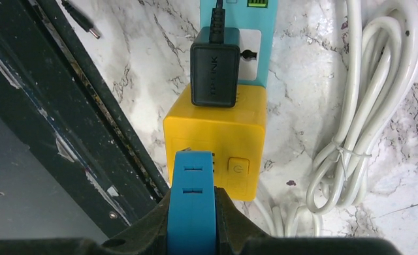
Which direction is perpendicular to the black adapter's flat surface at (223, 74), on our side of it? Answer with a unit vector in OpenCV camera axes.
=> [-0.17, 0.48, -0.86]
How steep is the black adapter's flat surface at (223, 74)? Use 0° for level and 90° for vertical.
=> 2°
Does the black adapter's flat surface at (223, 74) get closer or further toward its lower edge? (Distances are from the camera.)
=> further
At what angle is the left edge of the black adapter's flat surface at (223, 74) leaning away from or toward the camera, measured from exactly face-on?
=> 8° away from the camera
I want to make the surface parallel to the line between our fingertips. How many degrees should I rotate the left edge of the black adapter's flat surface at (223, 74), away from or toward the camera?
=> turn it 10° toward the camera
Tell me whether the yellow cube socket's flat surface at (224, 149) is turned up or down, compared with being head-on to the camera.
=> down
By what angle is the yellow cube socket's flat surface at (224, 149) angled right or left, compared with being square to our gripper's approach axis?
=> 11° left
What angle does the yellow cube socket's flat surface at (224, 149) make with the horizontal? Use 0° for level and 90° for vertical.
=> 2°
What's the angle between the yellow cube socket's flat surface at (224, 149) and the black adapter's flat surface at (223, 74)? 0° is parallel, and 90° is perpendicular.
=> 3°
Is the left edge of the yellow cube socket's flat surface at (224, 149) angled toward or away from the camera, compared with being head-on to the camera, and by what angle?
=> 10° away from the camera
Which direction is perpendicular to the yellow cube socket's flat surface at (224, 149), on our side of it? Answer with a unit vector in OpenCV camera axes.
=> [-0.20, 0.45, -0.87]
